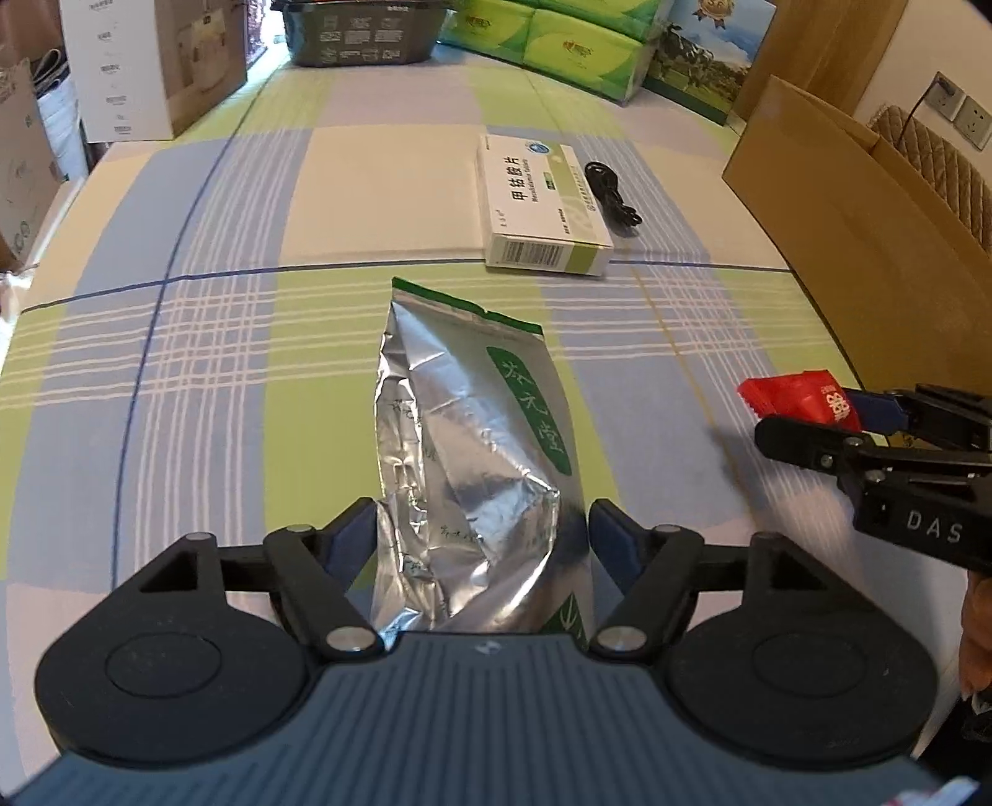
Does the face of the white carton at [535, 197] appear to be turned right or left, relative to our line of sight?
Right
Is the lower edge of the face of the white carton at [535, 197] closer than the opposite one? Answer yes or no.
Yes
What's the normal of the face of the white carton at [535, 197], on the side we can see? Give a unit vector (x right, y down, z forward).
(0.18, -0.49, -0.85)
